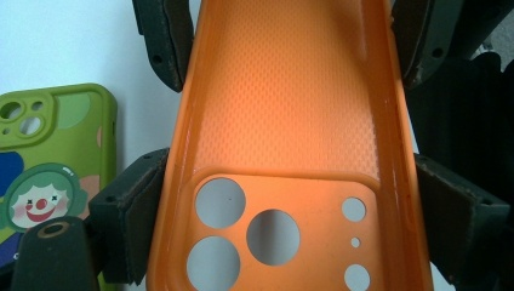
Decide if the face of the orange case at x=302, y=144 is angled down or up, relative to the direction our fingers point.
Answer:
up
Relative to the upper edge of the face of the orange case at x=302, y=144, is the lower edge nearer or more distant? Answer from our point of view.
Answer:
nearer
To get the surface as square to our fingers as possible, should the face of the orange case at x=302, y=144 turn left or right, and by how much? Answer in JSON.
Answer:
{"turn": "right", "degrees": 1}
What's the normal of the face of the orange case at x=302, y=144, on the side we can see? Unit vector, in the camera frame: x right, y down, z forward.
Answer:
[-0.02, -0.34, -0.94]
